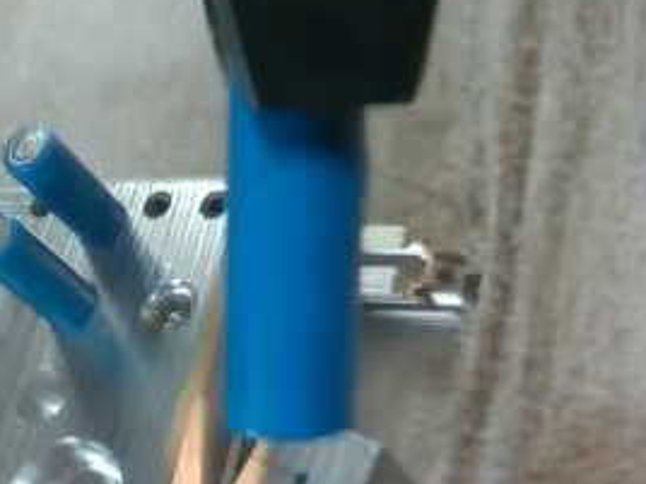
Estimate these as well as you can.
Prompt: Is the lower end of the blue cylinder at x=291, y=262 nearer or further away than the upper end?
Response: further away

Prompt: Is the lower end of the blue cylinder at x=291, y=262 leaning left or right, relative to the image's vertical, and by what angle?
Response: left by 2 deg

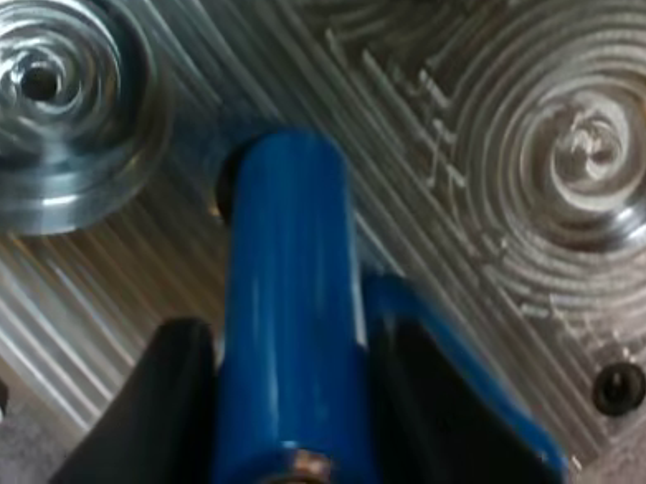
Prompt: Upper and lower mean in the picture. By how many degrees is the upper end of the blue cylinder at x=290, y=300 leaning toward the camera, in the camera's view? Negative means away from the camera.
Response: -60

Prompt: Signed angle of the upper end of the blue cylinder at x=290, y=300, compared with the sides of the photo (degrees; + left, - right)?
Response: 3

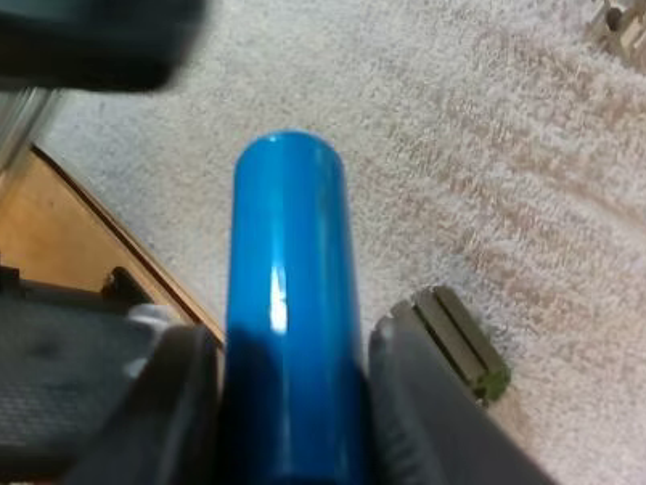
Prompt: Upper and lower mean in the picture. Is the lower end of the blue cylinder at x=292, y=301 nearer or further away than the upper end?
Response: nearer

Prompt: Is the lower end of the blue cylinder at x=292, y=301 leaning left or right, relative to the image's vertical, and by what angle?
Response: right by 2 deg

